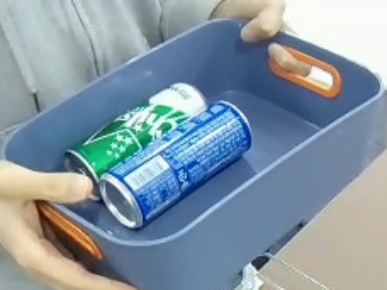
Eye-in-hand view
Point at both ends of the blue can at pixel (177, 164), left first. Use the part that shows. (112, 213) and (244, 116)
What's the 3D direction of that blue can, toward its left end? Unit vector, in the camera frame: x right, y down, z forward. [-0.69, 0.51, -0.51]
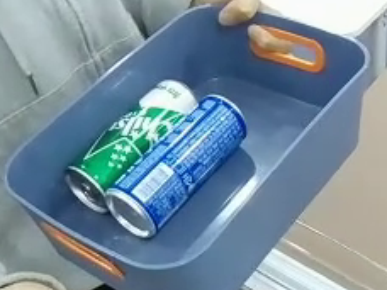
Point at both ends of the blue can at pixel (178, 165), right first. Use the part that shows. (237, 108) and (120, 224)
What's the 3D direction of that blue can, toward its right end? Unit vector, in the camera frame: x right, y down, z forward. [0.61, -0.61, 0.51]
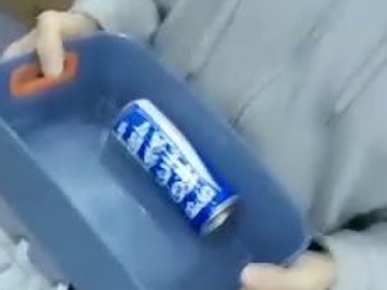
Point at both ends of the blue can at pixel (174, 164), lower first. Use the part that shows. (223, 223) and (123, 108)
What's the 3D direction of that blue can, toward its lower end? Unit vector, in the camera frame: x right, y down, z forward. [0.65, 0.72, -0.25]
